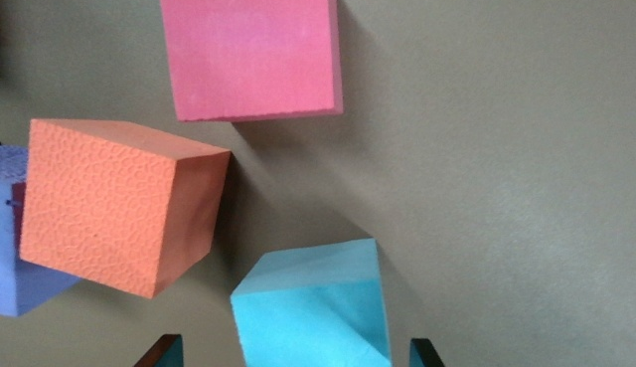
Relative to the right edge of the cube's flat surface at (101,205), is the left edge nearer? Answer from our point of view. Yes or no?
No.
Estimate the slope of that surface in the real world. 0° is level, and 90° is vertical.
1 degree.
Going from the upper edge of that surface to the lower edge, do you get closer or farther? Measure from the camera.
Farther.
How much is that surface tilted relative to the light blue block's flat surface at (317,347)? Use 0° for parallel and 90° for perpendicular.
1 degree.
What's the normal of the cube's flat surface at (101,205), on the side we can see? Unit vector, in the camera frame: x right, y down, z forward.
[-0.10, 0.14, -0.99]
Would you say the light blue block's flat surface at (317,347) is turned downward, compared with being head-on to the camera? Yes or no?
Yes.
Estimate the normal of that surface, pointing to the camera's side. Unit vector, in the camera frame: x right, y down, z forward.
[-0.10, 0.12, -0.99]
